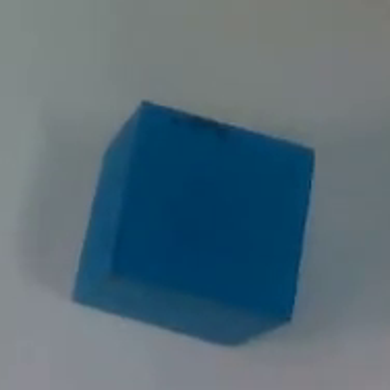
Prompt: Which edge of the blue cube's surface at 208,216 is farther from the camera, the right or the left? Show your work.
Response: Normal (right, down, forward): x=0.25, y=-0.26, z=-0.93
Result: Right.

